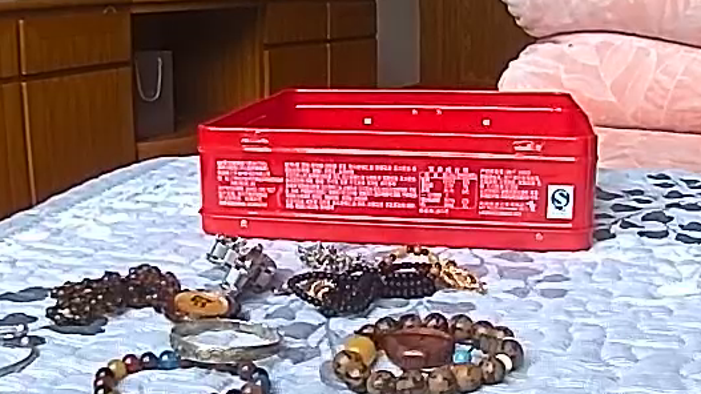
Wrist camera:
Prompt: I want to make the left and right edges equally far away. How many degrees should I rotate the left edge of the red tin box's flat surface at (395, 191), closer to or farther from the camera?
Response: turn it 8 deg closer to the camera

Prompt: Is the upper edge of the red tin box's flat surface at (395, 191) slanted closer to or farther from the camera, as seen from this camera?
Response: closer to the camera

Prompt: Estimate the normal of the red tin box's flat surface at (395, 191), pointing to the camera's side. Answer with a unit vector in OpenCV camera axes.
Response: (-0.19, 0.23, -0.95)

